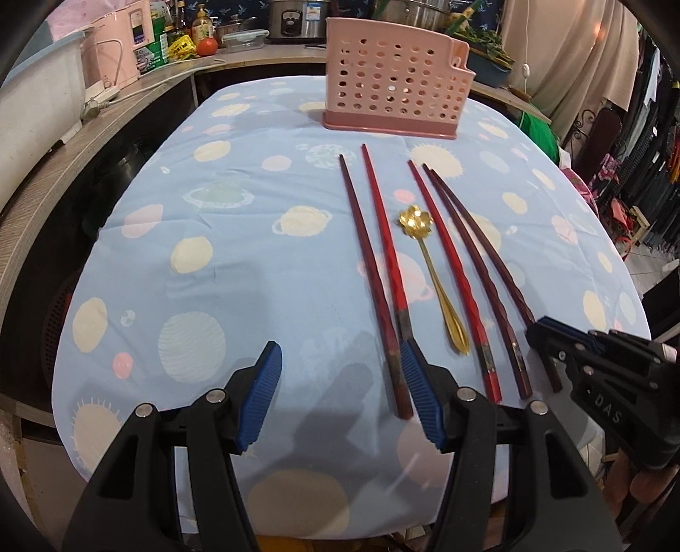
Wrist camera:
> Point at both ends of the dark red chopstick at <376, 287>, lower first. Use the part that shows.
<406, 419> and <340, 155>
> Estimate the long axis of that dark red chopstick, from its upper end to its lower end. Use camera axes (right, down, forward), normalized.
x=0.15, y=0.83, z=-0.53
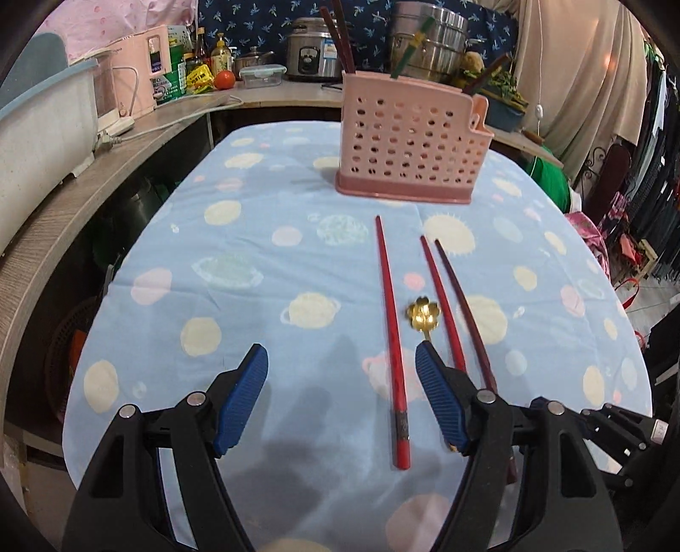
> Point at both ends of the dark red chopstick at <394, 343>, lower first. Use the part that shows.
<403, 469> and <377, 216>
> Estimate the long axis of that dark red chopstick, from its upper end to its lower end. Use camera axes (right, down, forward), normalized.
x=-0.01, y=0.76, z=-0.64
